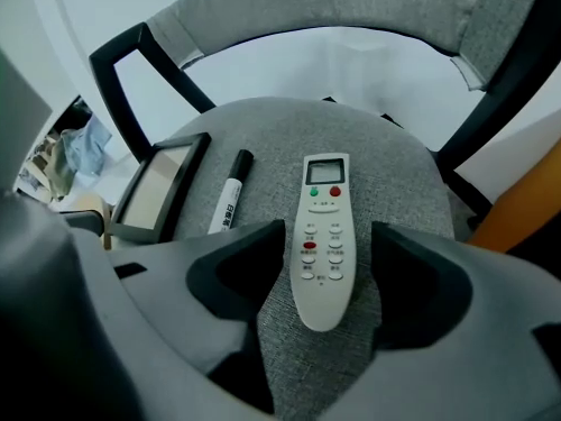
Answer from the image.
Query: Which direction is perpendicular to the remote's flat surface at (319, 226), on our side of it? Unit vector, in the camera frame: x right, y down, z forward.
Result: x=-0.30, y=-0.48, z=-0.82
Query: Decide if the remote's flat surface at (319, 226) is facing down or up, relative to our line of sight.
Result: up
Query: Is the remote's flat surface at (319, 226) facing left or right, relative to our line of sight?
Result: left
